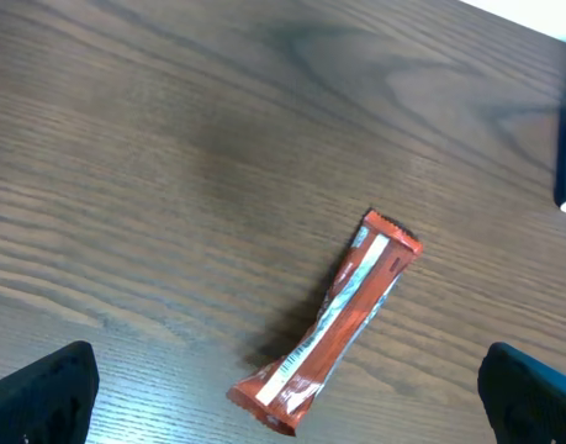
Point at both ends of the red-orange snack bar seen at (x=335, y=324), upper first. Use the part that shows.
(x=398, y=225) and (x=268, y=430)
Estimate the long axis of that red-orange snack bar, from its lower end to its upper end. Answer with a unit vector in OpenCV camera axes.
x=0.57, y=-0.74, z=0.36
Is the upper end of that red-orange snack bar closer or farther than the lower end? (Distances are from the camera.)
farther
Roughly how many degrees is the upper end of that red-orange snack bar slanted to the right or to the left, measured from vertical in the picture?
to the right by 32°
